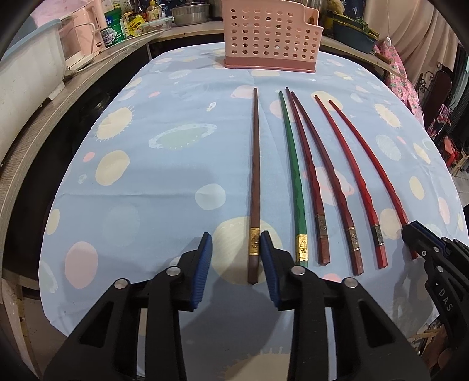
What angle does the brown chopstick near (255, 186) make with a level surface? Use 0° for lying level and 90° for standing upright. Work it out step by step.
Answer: Ends: upper (254, 87); lower (252, 284)
Axis, lower to upper (right, down, forward): [0.07, -0.86, 0.50]
Up: [-0.02, -0.50, -0.87]
Result: 0 degrees
